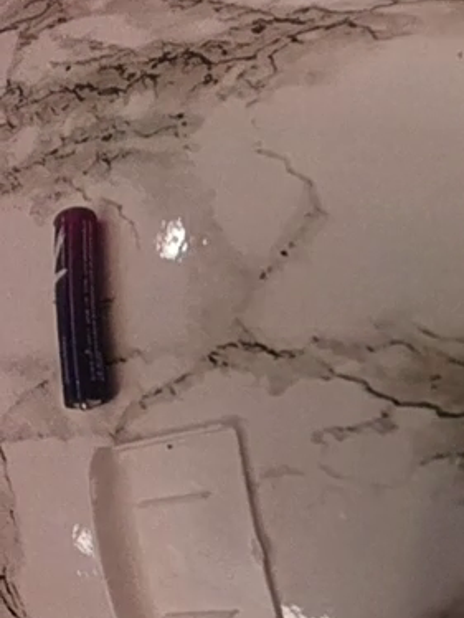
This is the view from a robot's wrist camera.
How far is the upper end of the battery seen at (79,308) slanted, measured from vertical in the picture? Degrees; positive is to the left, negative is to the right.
4
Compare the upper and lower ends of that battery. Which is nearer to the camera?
The lower end
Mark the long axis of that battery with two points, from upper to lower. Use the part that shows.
(76,207) and (90,408)
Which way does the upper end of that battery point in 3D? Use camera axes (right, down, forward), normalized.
(-0.15, -0.96, 0.26)
